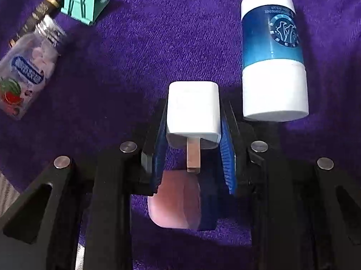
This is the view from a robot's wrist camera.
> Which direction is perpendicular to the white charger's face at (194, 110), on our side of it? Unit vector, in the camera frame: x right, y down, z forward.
x=-0.11, y=-0.24, z=-0.96
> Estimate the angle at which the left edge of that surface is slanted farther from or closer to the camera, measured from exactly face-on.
4° farther
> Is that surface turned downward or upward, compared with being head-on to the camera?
up
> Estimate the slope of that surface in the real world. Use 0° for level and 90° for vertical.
9°
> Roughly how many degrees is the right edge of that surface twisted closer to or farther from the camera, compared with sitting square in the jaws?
4° closer
